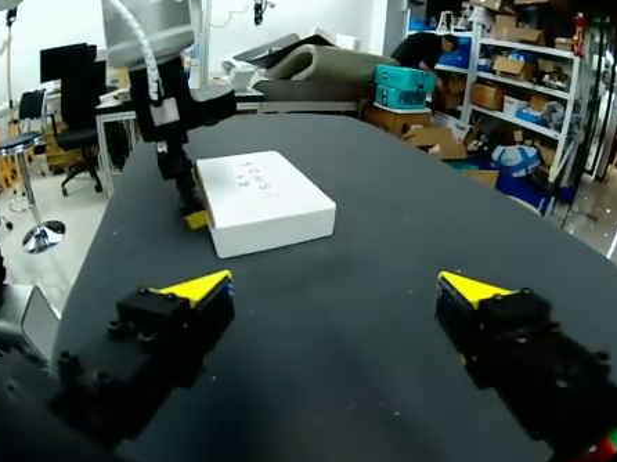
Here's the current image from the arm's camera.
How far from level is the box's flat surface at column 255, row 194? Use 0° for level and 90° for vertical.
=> 2°.
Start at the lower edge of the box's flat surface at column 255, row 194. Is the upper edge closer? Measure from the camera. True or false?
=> False.
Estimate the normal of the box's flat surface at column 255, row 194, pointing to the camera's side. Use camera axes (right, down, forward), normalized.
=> x=0.04, y=-0.81, z=-0.58
